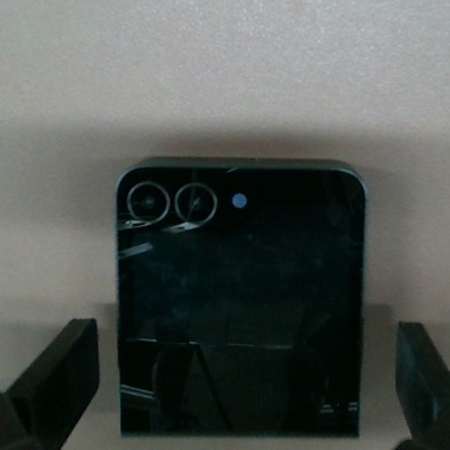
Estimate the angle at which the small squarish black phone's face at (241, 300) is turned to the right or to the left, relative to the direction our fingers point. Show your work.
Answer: Normal (right, down, forward): x=-0.10, y=0.26, z=-0.96
Fingers: x=0.11, y=-0.25, z=0.96
Result: 0 degrees.
